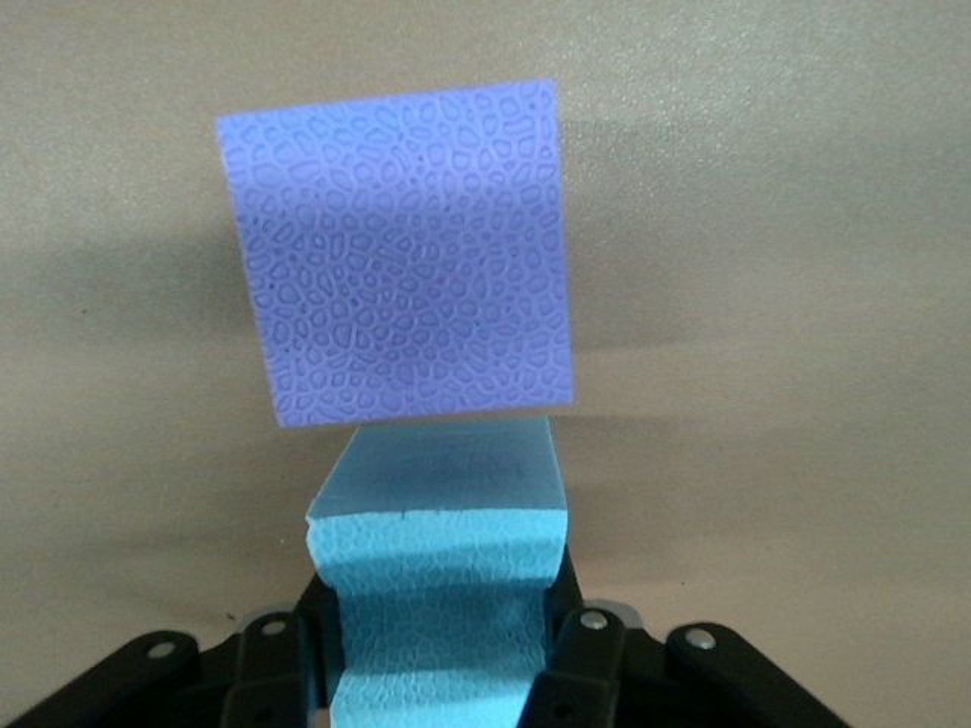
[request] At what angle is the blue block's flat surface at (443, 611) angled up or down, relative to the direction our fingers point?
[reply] 7° down
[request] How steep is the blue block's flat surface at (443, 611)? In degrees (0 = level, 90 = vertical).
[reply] 4°
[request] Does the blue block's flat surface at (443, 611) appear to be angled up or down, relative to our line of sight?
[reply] Down
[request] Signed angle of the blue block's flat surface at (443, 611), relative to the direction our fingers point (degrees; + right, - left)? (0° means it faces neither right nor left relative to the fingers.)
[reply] 0
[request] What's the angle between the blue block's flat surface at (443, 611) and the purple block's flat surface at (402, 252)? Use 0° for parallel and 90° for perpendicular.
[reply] 7°
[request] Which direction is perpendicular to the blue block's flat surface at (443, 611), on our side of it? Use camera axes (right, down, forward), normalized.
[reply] (0.00, 0.24, -0.97)
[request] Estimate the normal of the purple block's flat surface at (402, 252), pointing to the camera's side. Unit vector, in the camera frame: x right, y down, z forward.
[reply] (-0.07, 0.34, -0.94)
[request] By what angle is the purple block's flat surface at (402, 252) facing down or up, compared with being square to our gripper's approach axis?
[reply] 13° down
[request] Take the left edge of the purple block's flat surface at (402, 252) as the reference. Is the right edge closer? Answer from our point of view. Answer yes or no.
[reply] Yes
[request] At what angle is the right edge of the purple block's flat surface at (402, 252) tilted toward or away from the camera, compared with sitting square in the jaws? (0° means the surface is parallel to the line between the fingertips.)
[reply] 5° toward the camera
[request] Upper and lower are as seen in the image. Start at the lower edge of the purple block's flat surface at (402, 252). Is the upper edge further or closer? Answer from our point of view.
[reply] Closer
